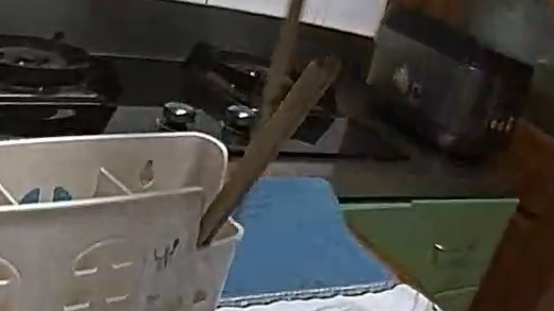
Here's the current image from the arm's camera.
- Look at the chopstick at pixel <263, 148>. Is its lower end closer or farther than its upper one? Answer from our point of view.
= Farther.
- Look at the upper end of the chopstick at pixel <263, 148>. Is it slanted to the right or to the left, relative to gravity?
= Right.
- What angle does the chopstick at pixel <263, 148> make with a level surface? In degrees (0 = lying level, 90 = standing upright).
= 64°.
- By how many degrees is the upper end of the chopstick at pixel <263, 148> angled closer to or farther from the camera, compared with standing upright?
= Closer by 23°.
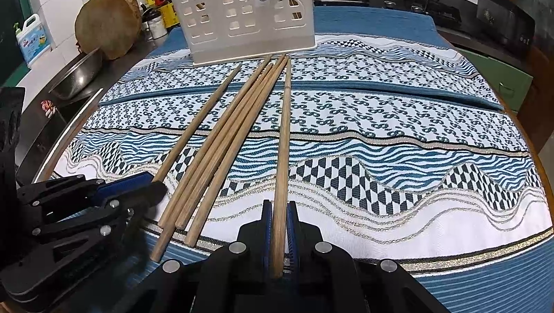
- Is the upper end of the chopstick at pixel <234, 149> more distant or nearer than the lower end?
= More distant.
